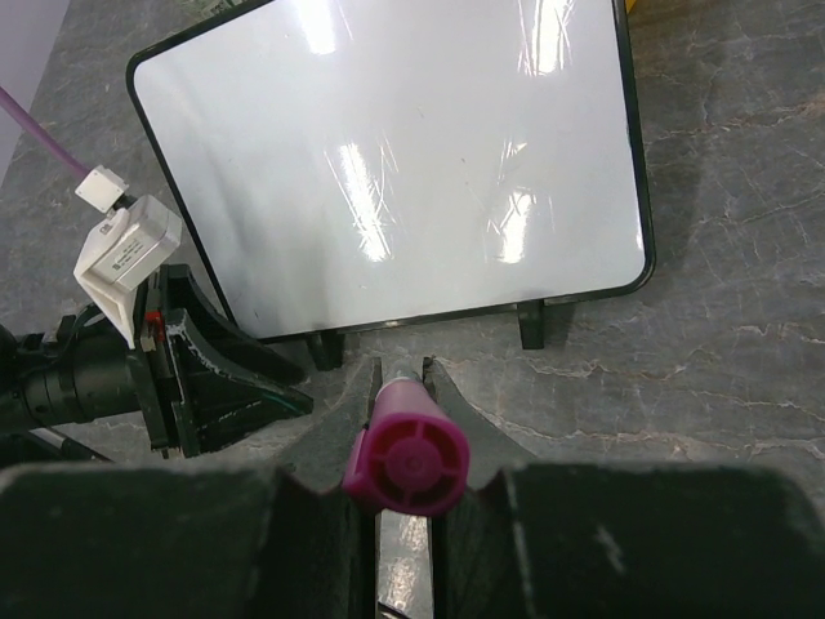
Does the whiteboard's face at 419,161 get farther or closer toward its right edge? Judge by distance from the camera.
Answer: closer
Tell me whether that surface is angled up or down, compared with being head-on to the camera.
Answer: down
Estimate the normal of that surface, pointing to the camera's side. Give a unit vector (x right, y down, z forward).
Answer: x=-0.22, y=0.41, z=-0.89
